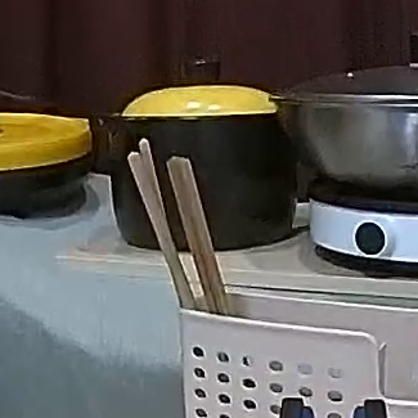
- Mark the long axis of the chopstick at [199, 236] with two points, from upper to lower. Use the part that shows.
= [176, 154] and [223, 318]
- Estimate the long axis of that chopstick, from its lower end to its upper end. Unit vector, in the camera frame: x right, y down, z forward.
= [-0.25, -0.90, -0.35]
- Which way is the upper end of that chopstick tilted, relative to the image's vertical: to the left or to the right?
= to the left
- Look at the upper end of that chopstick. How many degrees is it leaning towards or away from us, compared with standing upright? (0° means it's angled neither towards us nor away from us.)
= 13° towards us
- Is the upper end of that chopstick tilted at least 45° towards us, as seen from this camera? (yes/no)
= no
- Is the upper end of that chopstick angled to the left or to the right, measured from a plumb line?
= to the left
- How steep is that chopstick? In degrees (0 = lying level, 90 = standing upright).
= 71°
